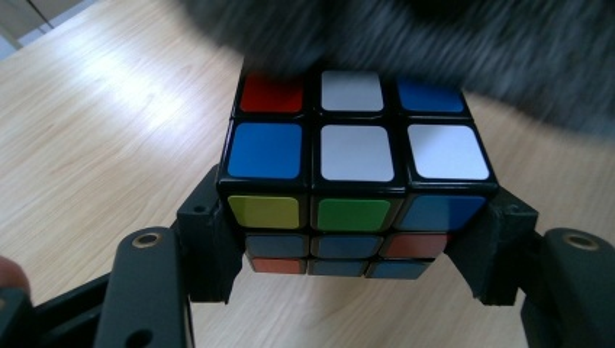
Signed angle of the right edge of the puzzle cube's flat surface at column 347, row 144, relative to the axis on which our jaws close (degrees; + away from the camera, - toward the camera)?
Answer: -1
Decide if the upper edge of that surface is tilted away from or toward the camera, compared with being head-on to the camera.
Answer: away from the camera
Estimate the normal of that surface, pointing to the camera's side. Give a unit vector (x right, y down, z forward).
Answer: (-0.02, -0.50, -0.87)
